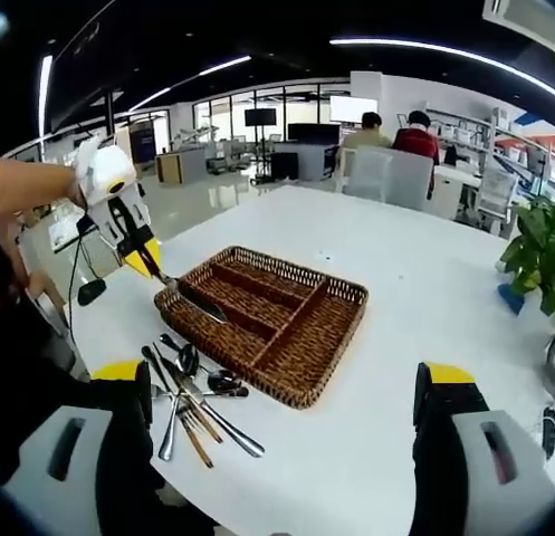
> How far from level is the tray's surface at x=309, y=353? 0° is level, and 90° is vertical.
1 deg.
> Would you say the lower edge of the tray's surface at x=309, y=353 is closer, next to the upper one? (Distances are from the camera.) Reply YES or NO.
YES
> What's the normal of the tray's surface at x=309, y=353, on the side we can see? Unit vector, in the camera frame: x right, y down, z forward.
(-0.03, -0.82, -0.57)
